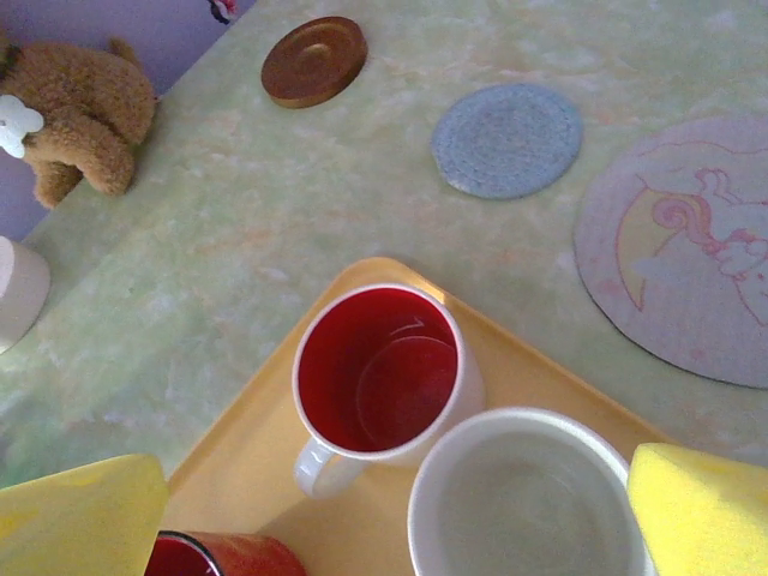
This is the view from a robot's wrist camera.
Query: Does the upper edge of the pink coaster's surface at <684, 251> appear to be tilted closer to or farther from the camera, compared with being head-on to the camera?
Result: farther from the camera
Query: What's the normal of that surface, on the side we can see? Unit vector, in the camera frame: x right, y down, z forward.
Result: (-0.32, -0.41, -0.86)
